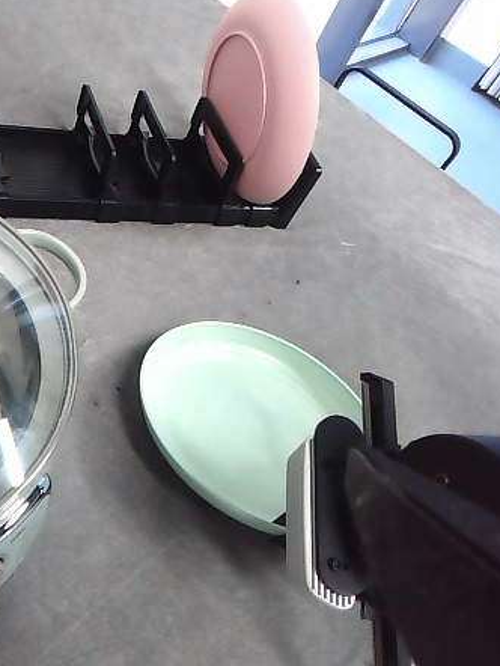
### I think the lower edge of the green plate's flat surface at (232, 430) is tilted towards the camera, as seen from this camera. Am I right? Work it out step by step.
Normal (right, down, forward): x=0.43, y=-0.60, z=-0.67
Result: yes

